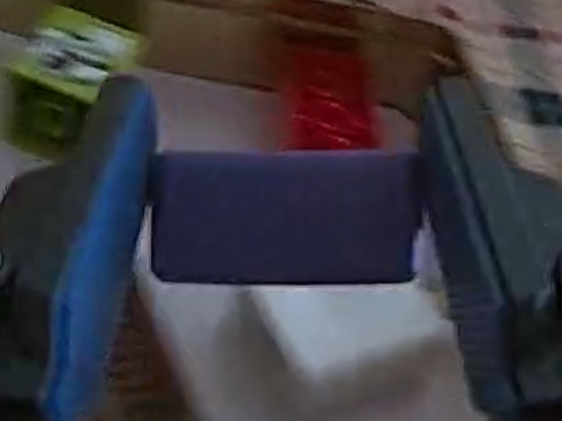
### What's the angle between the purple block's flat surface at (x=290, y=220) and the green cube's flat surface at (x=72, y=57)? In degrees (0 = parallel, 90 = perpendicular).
46 degrees.

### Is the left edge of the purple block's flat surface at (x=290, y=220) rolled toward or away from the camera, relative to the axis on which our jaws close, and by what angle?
Away from the camera by 2 degrees.

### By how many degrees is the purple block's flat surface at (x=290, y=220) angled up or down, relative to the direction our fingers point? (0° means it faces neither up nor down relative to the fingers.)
Up by 35 degrees.

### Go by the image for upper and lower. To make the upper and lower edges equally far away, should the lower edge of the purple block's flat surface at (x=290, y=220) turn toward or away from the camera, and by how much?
Turn it toward the camera by 3 degrees.

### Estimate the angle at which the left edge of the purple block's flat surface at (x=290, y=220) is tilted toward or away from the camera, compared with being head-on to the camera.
0 degrees.

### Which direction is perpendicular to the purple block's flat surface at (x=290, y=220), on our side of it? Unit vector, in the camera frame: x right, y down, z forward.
[-0.01, 0.03, -1.00]

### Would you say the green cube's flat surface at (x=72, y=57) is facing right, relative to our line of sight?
Yes.

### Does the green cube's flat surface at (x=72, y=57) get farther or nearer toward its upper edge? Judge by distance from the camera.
Farther.

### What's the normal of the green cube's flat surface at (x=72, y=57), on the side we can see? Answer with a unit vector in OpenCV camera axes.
[0.28, -0.64, -0.72]

